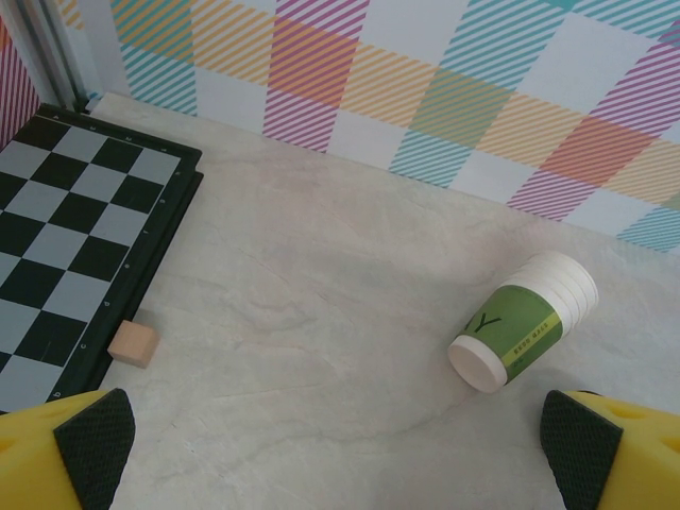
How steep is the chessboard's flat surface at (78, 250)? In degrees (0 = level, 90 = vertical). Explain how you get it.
Normal (right, down, forward): [0.23, -0.50, -0.84]
Up: [0.23, -0.49, -0.84]
Result: 0°
